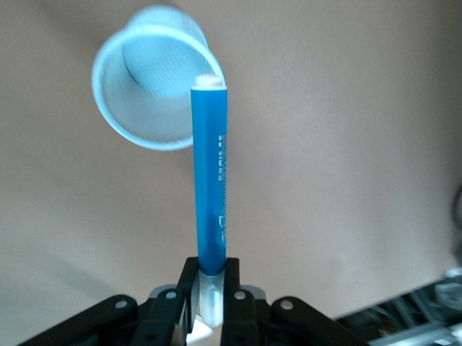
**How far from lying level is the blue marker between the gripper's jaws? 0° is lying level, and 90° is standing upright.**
18 degrees.

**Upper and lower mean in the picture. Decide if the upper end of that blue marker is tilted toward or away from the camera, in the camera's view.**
Toward the camera.

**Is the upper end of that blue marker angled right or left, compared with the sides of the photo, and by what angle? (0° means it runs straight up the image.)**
Left by 1 degree.

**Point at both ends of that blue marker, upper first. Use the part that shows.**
(208, 74) and (212, 326)

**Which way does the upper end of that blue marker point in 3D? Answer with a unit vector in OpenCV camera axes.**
(0.01, -0.94, -0.35)

